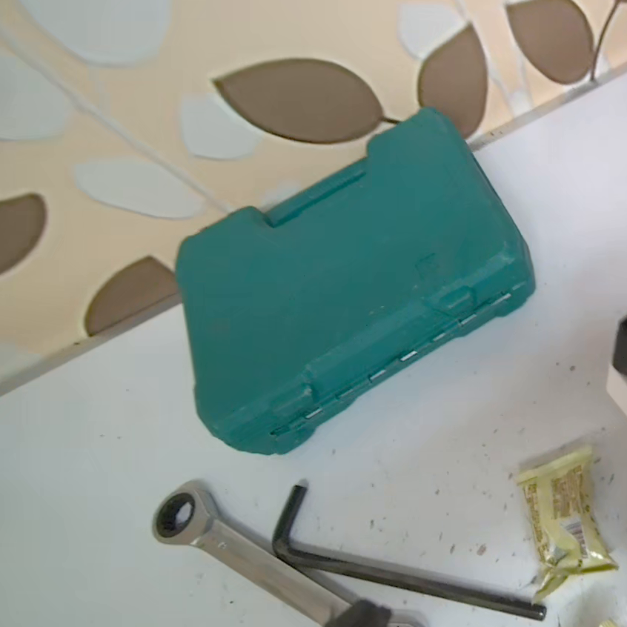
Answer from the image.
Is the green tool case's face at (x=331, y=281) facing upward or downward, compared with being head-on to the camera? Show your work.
Normal (right, down, forward): (-0.58, -0.48, -0.66)
Result: Up

